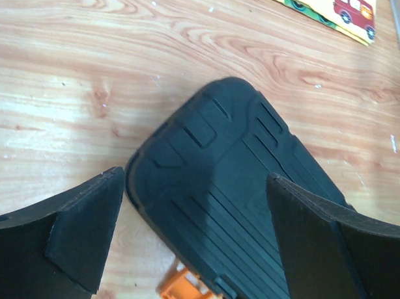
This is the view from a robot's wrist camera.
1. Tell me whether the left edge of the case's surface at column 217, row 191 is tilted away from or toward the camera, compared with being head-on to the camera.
Toward.
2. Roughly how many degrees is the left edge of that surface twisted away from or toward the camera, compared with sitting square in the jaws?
Toward by 21 degrees.
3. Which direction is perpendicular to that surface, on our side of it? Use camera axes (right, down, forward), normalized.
[0.36, -0.11, -0.92]
